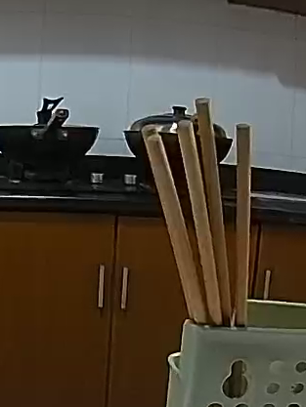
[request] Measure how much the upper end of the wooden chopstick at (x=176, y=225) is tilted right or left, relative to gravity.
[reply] 18 degrees left
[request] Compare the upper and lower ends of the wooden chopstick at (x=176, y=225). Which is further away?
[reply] lower
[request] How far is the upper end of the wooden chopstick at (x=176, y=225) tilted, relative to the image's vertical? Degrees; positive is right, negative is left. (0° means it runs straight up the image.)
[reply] -15
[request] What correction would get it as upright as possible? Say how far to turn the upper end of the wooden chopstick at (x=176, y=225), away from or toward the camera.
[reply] turn it 28 degrees away from the camera
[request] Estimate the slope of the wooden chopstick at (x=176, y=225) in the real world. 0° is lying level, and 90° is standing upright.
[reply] 58 degrees
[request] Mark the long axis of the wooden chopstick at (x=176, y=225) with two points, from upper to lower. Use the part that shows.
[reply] (x=149, y=127) and (x=200, y=324)
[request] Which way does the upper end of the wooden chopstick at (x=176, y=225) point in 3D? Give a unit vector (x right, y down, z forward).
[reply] x=-0.23, y=-0.84, z=-0.50
